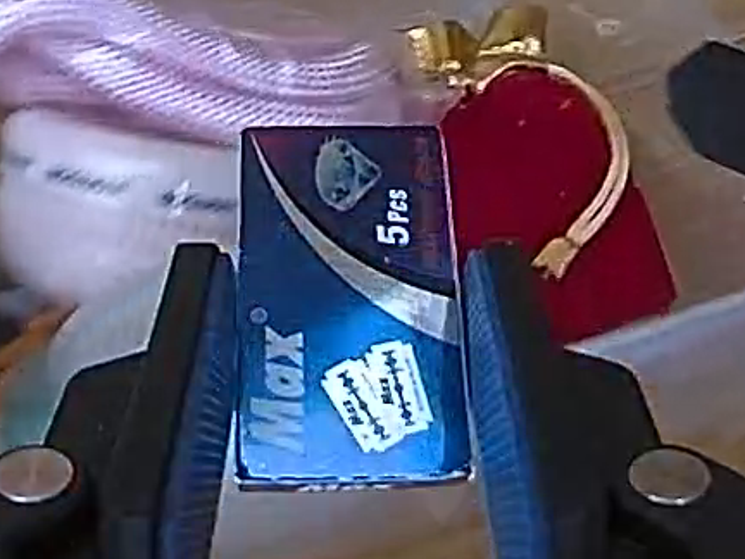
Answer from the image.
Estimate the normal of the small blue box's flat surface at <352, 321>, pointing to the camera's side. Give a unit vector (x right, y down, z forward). (0.05, -0.29, -0.96)
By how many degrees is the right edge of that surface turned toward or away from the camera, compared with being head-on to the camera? 2° away.
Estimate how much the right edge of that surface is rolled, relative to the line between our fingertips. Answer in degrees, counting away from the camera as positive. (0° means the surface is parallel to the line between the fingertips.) 1
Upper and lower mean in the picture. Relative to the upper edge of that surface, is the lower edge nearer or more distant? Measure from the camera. Nearer.
